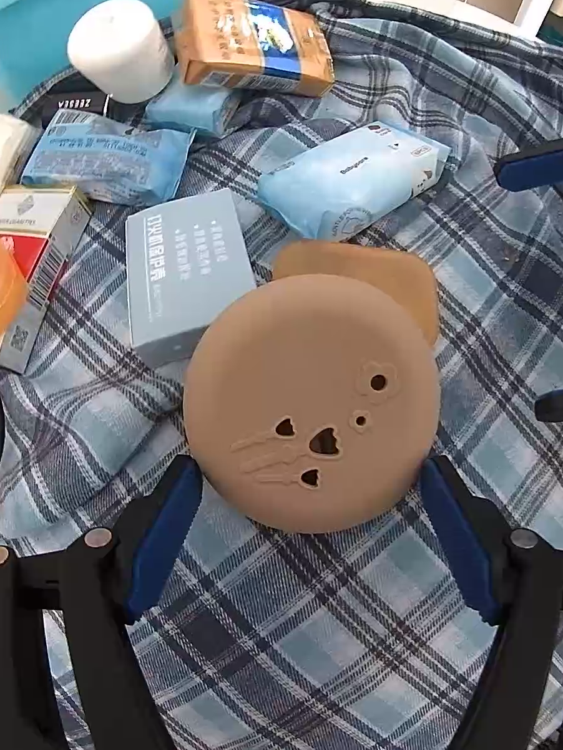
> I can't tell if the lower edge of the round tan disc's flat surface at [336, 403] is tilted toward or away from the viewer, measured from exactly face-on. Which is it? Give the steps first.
Normal (right, down, forward): (-0.03, 0.08, -1.00)
Result: away
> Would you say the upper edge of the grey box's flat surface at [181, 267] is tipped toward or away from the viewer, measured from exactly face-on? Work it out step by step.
Normal (right, down, forward): (-0.05, -0.28, -0.96)
Result: away
